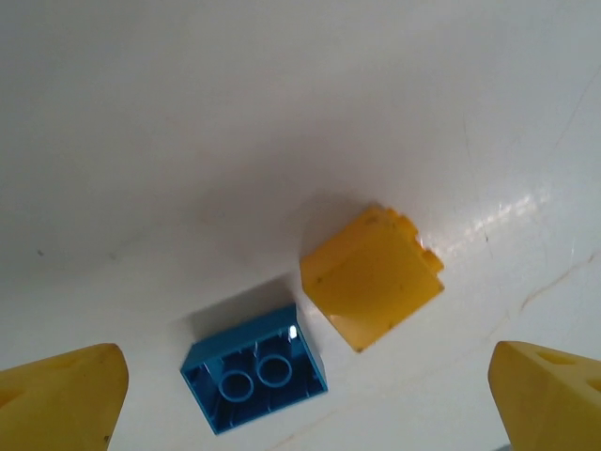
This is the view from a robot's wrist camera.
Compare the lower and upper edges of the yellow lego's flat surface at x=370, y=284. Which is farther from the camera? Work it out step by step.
Normal (right, down, forward): x=0.05, y=0.21, z=-0.98
Result: The lower edge.

